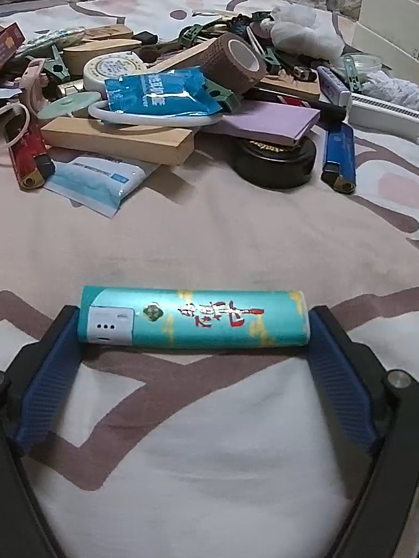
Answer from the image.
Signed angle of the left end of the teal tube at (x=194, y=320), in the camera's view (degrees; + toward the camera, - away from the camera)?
2

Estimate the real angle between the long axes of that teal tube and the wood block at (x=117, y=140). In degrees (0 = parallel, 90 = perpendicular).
27 degrees

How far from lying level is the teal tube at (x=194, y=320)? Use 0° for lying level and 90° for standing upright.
0 degrees

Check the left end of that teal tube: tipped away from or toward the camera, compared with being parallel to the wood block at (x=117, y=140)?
toward

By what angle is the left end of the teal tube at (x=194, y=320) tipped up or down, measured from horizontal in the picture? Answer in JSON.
{"direction": "none", "degrees": 0}

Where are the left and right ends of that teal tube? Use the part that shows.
(x=79, y=316) and (x=309, y=316)

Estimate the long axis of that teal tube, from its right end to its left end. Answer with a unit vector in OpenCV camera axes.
x=-1.00, y=0.00, z=-0.08

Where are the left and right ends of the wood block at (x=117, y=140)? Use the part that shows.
(x=42, y=128) and (x=192, y=154)

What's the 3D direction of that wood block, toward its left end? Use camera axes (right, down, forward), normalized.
x=-0.91, y=-0.31, z=0.26

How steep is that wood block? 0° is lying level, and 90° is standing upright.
4 degrees

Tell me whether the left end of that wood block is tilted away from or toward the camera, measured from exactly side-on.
away

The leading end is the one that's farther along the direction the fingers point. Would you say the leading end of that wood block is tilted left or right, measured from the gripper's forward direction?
left

